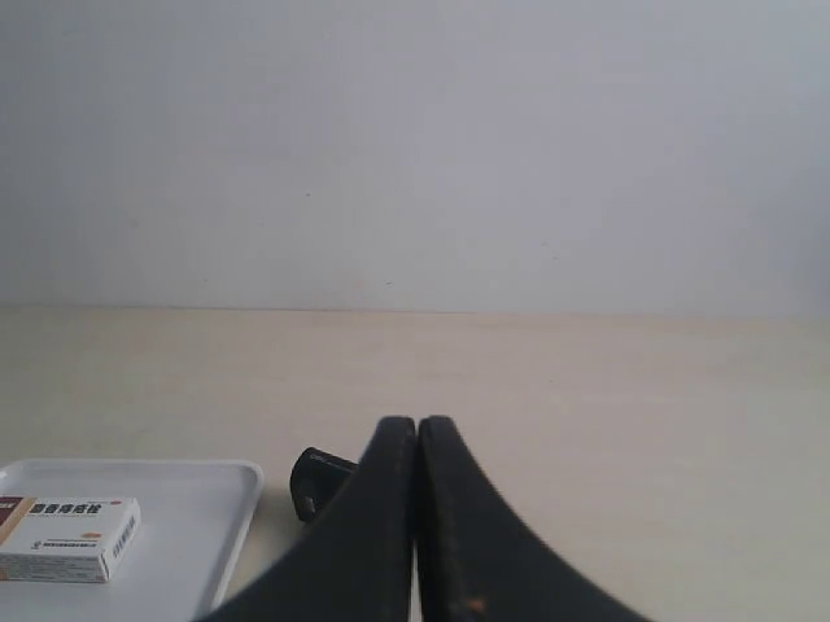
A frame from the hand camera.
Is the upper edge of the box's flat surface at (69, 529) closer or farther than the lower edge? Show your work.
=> Normal (right, down, forward): (-0.04, -0.87, -0.50)
Result: farther
